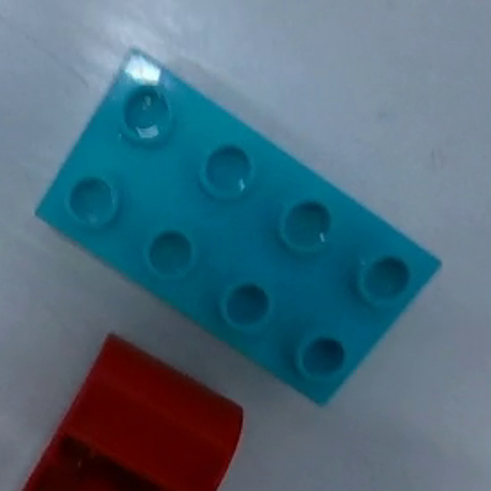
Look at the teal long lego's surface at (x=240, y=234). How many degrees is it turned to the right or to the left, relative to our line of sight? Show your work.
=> Normal (right, down, forward): (0.14, 0.06, -0.99)
Result: 8 degrees to the right
